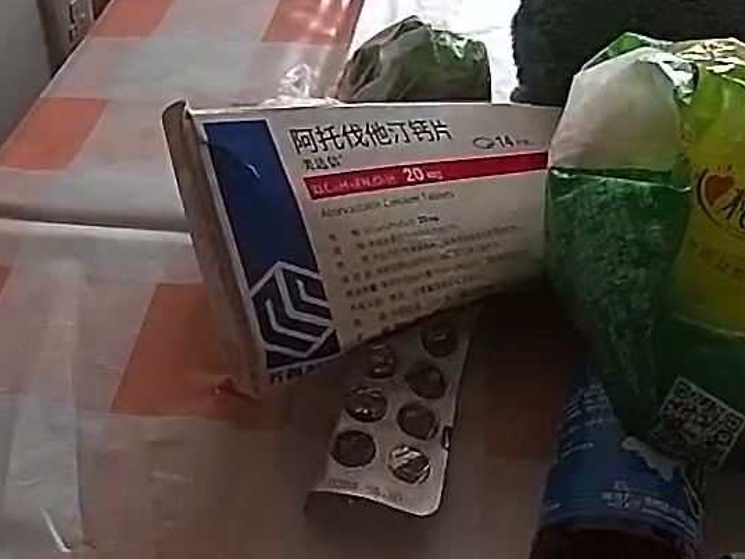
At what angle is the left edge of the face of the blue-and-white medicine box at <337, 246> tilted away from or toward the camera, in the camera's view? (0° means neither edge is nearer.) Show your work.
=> Normal (right, down, forward): x=0.40, y=-0.29, z=-0.87
Result: toward the camera by 23 degrees
